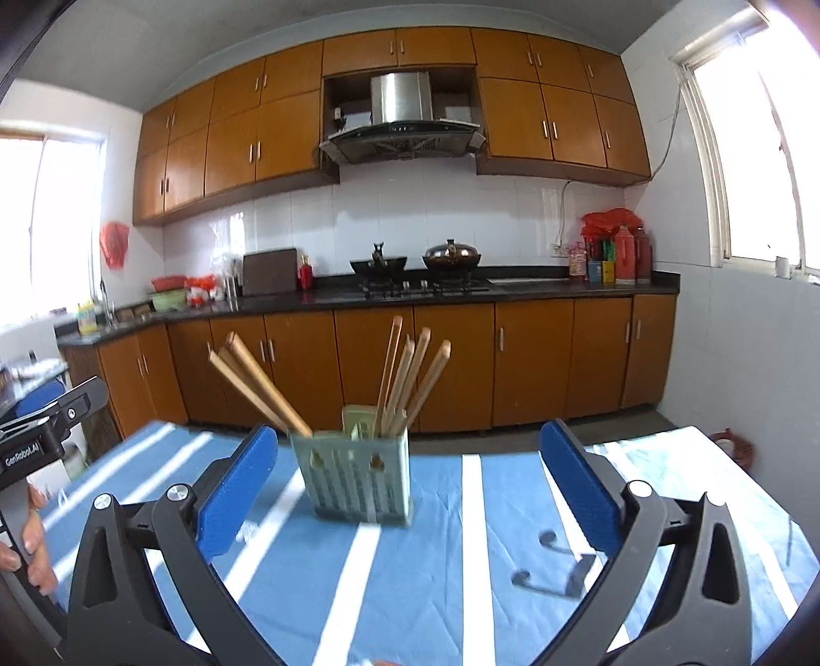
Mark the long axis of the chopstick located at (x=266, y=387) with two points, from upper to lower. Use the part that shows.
(x=228, y=334) and (x=308, y=438)
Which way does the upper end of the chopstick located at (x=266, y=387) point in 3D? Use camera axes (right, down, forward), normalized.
[-0.36, -0.79, -0.49]
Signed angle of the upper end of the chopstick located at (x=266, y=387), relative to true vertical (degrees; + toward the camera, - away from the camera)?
6
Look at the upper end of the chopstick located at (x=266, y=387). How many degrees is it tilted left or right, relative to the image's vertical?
Left by 38 degrees
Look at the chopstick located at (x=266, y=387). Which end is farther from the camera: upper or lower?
Lower
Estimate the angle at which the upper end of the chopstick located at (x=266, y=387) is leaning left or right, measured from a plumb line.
Left by 25 degrees
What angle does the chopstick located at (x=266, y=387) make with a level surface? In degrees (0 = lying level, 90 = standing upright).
65 degrees
